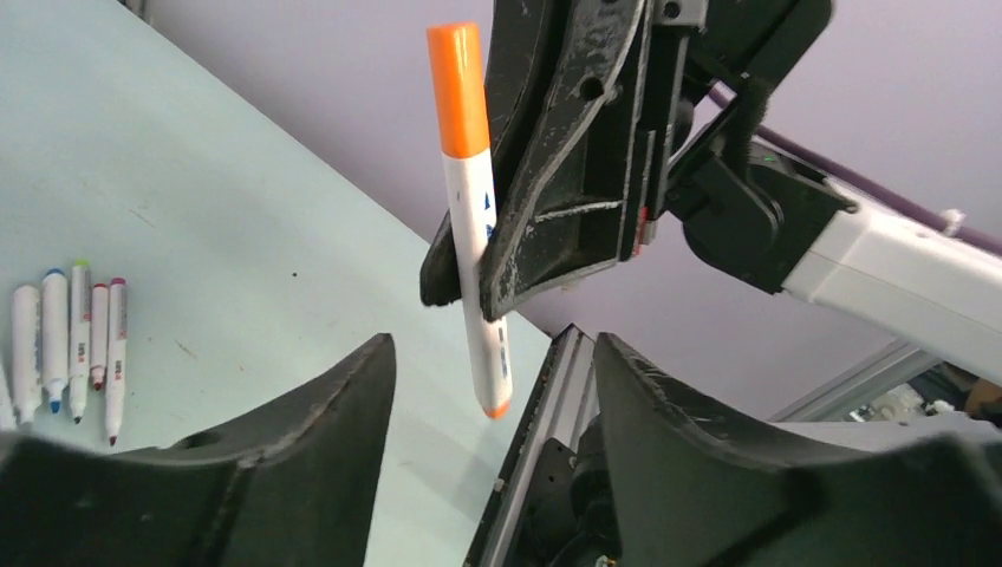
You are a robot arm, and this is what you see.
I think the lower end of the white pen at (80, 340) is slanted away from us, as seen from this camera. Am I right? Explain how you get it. Ends: lower (78, 422); upper (81, 260)
Axis, upper to lower (right, down, forward): [0.40, 0.77, -0.50]
Result: no
